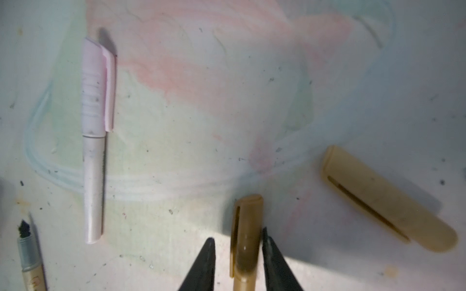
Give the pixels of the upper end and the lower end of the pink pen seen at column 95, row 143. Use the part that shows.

column 97, row 41 and column 92, row 243

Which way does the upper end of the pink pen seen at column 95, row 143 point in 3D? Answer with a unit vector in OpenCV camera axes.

[0.19, -0.97, -0.16]

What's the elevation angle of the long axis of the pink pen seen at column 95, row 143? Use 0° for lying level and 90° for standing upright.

1 degree

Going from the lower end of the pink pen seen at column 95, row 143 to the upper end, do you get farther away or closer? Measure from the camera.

Closer

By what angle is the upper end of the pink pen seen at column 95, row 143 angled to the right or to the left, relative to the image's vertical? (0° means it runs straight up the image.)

To the right by 1 degree

